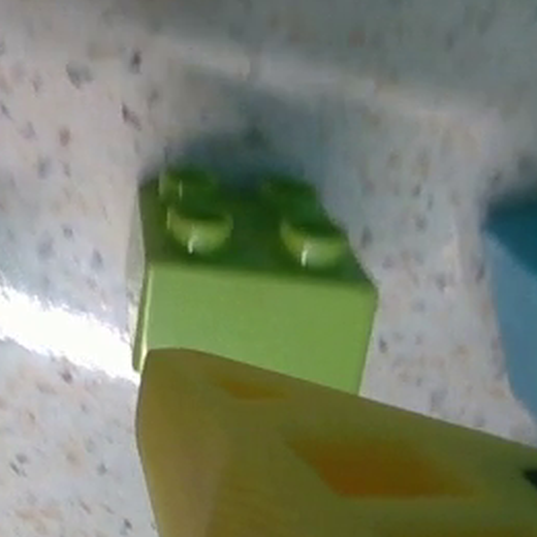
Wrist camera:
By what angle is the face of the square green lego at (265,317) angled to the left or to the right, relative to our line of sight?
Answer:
10 deg to the right.
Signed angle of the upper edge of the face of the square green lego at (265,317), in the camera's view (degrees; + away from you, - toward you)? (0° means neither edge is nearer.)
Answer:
-28
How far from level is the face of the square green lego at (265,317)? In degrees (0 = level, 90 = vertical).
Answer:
2 deg.
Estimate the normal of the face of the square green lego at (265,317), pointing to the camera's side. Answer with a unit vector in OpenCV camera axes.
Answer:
[0.17, 0.41, -0.90]
